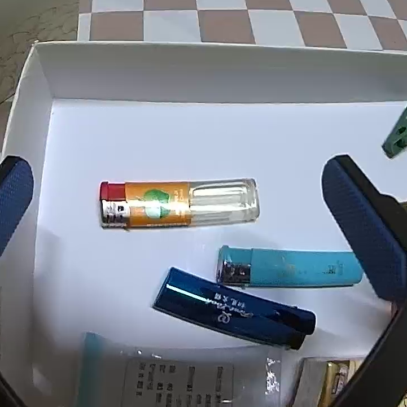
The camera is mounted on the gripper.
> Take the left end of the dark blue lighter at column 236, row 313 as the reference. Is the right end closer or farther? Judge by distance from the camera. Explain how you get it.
Ends: right column 313, row 332; left column 161, row 286
Axis, left to right (right, down, forward): x=0.92, y=0.39, z=0.07
Result: Farther
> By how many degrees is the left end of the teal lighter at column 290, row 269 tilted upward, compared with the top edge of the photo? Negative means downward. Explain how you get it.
Ends: left column 216, row 267; right column 363, row 265
Result: -1
